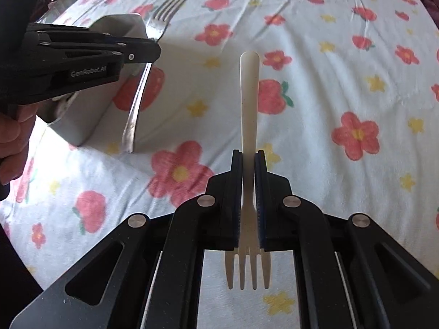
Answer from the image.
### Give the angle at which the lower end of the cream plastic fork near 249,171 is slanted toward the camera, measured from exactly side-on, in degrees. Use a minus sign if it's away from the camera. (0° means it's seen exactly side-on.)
8

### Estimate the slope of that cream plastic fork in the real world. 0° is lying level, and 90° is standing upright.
13 degrees

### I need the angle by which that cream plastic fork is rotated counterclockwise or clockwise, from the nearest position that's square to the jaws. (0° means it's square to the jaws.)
1 degree clockwise

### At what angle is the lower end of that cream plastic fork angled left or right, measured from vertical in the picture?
1 degree left

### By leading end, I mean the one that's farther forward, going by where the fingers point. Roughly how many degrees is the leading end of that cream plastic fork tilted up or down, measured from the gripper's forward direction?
52 degrees up

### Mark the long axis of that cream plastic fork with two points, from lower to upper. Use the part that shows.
247,289 and 250,51

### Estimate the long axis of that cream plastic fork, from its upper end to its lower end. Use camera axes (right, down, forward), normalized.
(-0.04, 0.99, -0.13)

